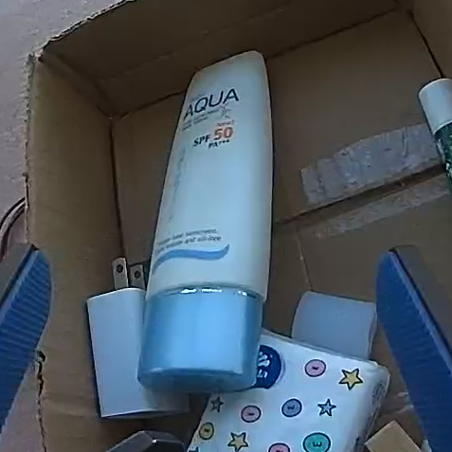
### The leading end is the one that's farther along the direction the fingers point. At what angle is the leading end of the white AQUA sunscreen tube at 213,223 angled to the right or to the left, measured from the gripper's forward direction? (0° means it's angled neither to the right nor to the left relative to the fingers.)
to the right by 7°

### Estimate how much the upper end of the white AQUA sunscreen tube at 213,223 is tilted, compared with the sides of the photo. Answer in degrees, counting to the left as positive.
-6

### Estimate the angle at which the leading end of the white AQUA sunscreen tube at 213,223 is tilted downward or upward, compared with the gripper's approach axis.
upward by 34°

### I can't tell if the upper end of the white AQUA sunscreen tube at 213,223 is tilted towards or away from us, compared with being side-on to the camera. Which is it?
away from us

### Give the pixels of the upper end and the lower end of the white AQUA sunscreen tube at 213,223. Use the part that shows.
231,48 and 193,396

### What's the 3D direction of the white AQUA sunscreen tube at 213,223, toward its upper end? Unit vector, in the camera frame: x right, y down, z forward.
x=0.08, y=-0.87, z=0.48

